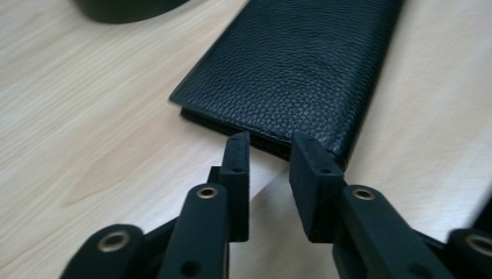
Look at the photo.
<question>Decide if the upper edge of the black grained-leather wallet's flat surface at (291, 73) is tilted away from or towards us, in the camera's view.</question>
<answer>Away</answer>
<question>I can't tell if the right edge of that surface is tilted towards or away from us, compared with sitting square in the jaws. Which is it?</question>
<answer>Towards</answer>
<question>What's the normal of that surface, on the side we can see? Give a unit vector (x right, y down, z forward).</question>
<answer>[-0.15, -0.50, -0.85]</answer>
